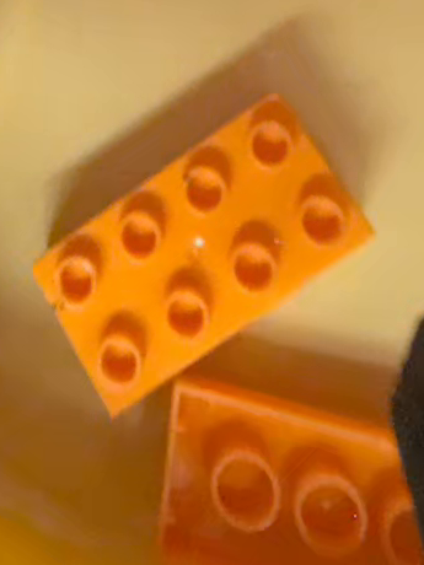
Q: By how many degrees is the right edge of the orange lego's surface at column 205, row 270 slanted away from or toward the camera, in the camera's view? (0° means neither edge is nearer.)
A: 2° toward.
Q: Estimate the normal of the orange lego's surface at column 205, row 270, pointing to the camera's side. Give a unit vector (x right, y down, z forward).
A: x=-0.03, y=0.14, z=-0.99
